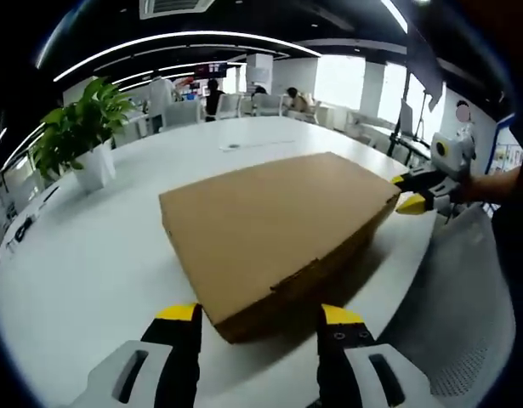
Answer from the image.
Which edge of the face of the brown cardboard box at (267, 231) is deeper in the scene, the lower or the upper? The upper edge.
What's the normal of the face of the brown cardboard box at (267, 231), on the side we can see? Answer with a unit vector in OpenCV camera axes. [0.03, -0.80, -0.59]
